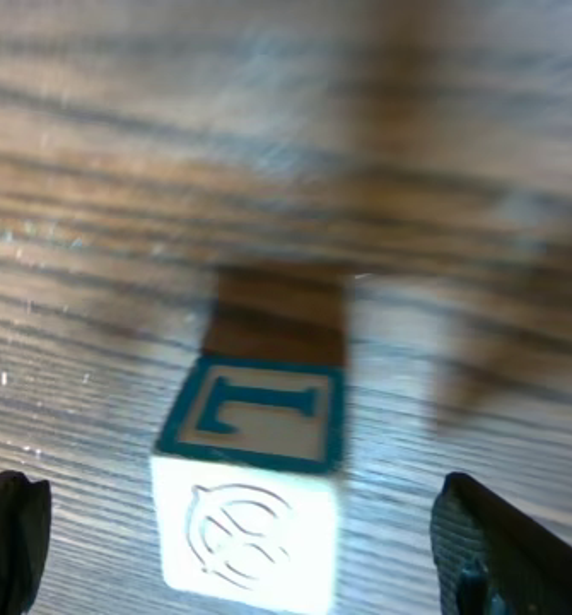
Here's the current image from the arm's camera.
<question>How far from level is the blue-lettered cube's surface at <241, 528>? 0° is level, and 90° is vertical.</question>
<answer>0°</answer>
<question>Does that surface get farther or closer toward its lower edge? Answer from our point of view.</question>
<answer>farther</answer>
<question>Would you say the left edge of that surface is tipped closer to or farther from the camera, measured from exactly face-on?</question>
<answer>farther from the camera</answer>
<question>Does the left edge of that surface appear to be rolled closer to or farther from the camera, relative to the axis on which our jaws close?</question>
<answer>farther from the camera</answer>
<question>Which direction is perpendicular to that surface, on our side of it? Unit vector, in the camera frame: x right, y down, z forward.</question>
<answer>x=-0.12, y=0.42, z=-0.90</answer>
